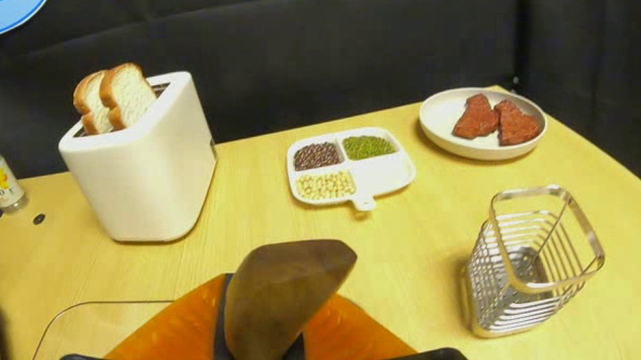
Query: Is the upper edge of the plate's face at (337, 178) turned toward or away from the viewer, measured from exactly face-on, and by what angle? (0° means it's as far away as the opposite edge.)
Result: Away from the viewer by 51°.
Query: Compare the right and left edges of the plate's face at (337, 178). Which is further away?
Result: The left edge.
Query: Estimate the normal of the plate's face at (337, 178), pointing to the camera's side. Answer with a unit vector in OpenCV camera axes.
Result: [-0.14, -0.77, -0.62]
